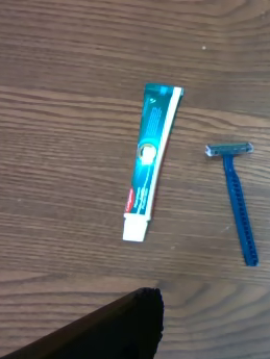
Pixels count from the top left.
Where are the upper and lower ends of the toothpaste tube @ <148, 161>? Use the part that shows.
<165, 83> and <130, 241>
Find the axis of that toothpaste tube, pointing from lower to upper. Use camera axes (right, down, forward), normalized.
[0.20, -0.97, 0.17]
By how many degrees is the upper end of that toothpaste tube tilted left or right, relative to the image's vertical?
right by 12°
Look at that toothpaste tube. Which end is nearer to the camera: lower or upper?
the lower end
